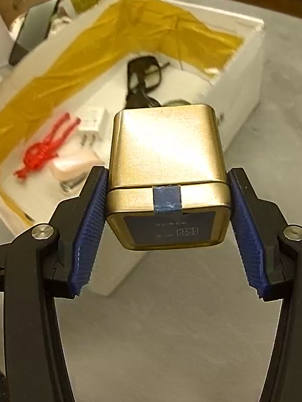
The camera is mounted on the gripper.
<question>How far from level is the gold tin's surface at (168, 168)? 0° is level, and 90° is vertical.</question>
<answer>5 degrees</answer>
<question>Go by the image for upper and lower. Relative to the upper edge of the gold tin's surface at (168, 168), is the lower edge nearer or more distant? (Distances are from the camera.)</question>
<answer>Nearer</answer>
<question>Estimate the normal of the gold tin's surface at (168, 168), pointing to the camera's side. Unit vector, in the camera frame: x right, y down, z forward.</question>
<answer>[-0.14, -0.36, -0.92]</answer>
